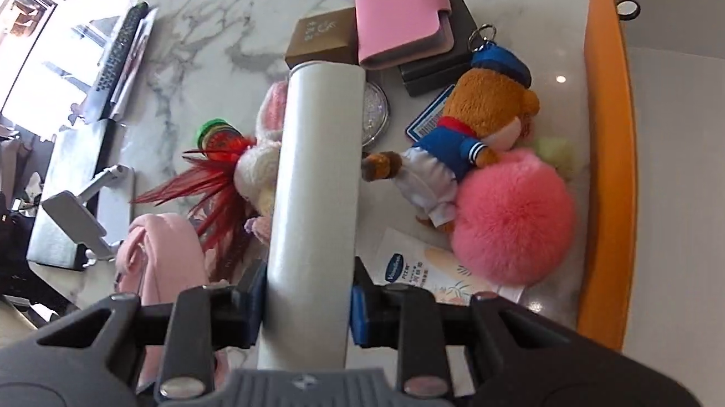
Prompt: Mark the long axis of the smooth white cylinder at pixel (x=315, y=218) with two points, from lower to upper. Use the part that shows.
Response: (x=303, y=373) and (x=326, y=61)

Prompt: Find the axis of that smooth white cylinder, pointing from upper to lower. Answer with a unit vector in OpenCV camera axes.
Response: (-0.04, 0.98, -0.21)

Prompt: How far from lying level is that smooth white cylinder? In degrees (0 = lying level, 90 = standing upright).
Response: 5°

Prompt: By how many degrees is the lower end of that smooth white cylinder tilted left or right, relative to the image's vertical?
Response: 4° left

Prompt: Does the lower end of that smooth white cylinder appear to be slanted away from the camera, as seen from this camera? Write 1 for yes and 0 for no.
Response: 0

